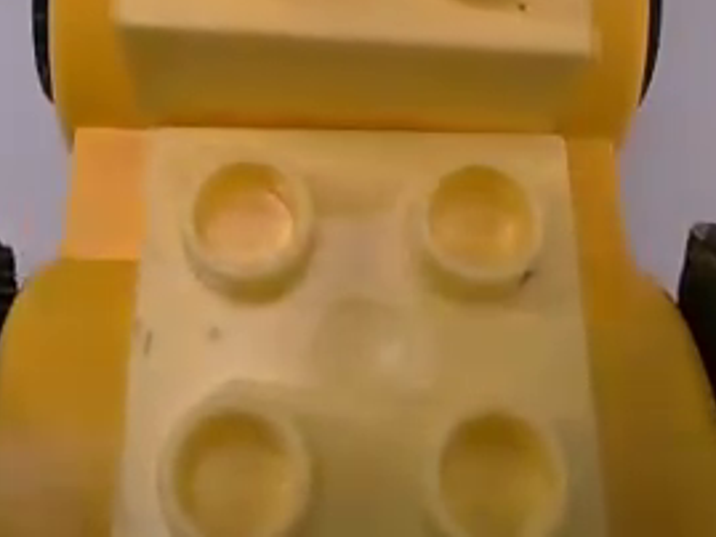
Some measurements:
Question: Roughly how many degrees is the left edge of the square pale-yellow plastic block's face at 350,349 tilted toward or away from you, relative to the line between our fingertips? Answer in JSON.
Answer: {"direction": "toward", "degrees": 4}

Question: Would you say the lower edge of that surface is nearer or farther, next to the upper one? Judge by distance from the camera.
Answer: nearer

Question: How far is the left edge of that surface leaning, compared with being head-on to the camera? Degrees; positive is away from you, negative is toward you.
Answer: -3

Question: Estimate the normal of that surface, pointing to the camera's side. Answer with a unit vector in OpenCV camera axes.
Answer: x=0.07, y=-0.22, z=-0.97

